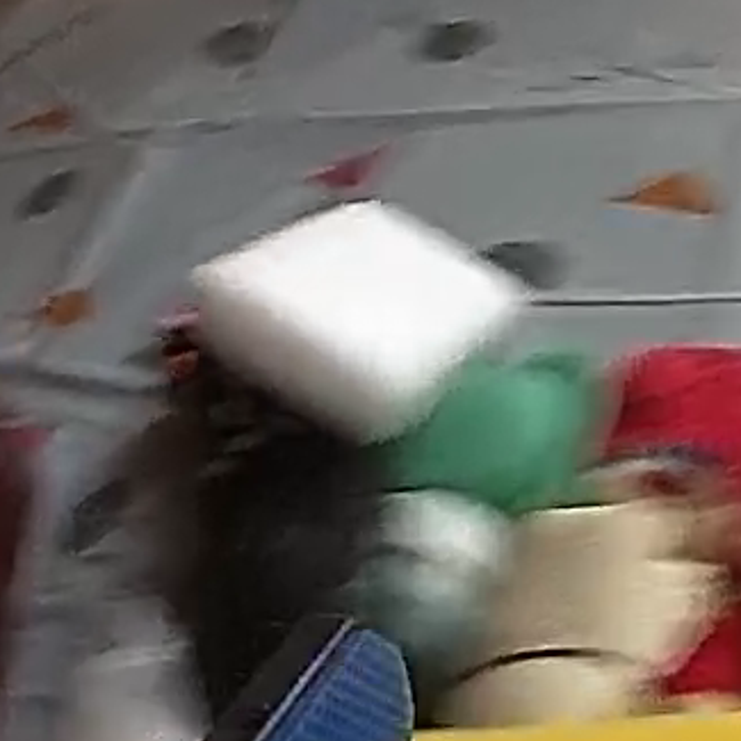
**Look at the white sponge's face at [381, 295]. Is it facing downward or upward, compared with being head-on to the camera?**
Up

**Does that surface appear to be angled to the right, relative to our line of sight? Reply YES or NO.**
YES

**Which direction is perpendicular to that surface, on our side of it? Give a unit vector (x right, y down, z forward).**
[0.37, -0.82, -0.44]

